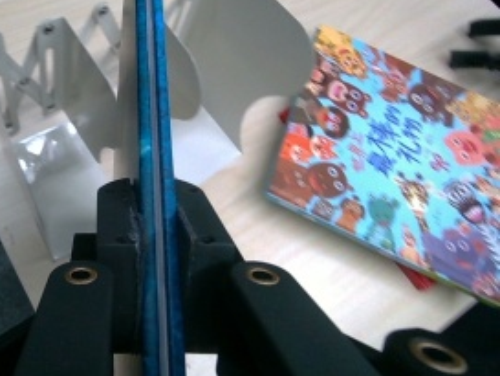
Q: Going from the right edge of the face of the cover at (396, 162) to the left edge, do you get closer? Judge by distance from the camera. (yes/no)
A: Yes.
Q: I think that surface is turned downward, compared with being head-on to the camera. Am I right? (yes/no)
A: No.
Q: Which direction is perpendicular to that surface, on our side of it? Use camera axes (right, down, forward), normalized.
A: (0.43, -0.37, -0.82)
